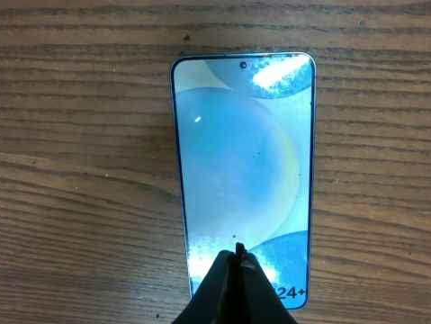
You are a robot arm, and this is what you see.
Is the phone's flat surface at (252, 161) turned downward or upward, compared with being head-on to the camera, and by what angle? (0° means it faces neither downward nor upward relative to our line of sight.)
15° down
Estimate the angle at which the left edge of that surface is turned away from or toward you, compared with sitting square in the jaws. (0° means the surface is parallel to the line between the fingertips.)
3° toward
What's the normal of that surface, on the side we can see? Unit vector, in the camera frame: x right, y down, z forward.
[-0.03, 0.25, -0.97]
